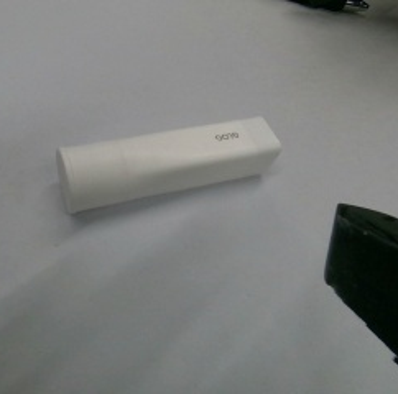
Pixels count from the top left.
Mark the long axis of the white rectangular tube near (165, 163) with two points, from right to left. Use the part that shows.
(280, 140) and (59, 184)

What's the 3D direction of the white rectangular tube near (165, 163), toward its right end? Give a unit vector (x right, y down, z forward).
[0.86, -0.21, 0.46]

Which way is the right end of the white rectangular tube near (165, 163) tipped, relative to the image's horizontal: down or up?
Up

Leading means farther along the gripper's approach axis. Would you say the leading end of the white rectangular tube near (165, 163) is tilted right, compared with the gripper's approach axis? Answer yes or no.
Yes

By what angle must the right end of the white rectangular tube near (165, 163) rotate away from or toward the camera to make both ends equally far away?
Turn it 26 degrees toward the camera

